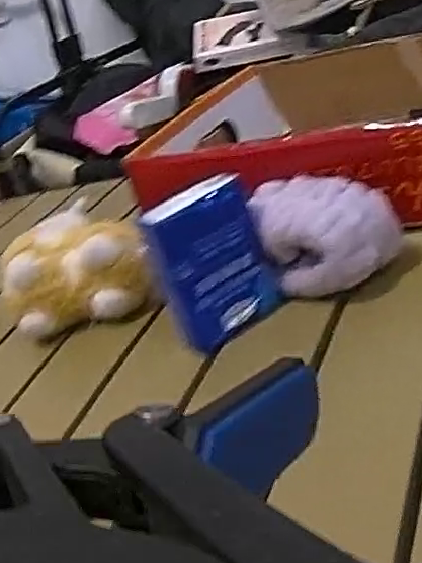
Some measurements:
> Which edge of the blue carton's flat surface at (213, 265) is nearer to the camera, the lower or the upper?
Upper
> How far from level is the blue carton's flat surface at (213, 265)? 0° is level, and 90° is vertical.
90 deg
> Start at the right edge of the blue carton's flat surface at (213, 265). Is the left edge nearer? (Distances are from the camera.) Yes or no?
Yes
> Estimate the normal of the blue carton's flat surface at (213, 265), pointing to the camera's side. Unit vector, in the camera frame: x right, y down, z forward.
(0.41, 0.25, -0.88)
